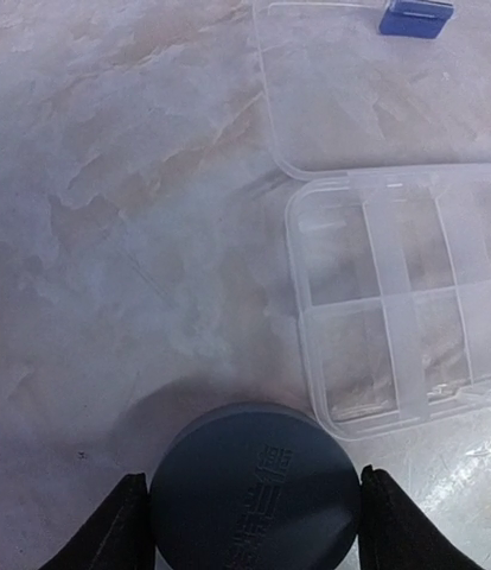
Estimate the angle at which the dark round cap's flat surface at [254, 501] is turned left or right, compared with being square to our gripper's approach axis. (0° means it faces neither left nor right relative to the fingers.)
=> right by 2°
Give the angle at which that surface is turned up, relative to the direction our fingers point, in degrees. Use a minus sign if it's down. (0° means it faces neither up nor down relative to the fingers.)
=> 41
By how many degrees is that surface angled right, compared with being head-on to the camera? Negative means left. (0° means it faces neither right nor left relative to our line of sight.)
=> 2
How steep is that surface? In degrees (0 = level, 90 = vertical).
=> 4°
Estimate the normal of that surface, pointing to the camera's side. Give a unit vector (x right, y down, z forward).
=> [0.01, -0.26, -0.97]
